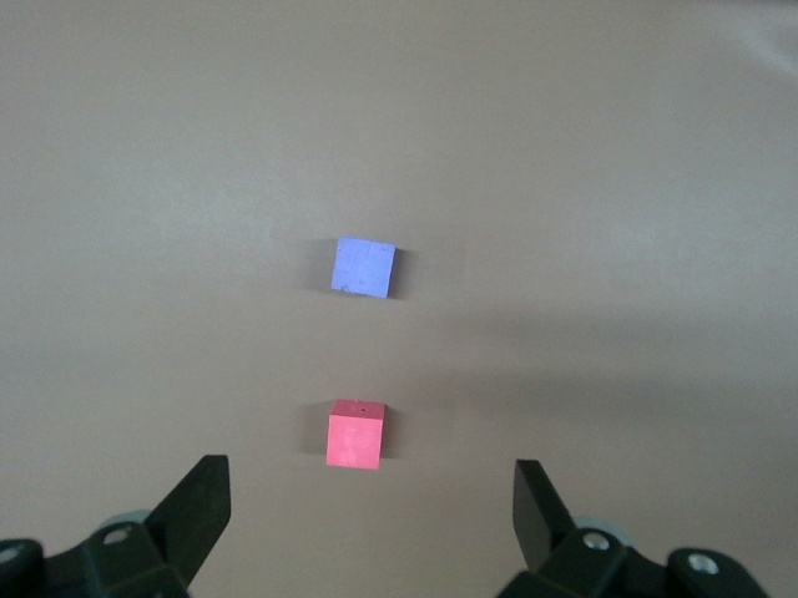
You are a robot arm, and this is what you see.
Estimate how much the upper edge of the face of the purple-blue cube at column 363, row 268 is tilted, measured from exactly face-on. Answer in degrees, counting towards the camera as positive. 0
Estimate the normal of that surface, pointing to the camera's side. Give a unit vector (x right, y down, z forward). [0.02, 0.06, -1.00]
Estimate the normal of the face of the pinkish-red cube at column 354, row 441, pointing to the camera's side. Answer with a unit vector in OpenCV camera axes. [-0.01, 0.07, -1.00]
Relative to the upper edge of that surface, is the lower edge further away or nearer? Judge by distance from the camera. Further away
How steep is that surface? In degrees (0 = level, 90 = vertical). 1 degree
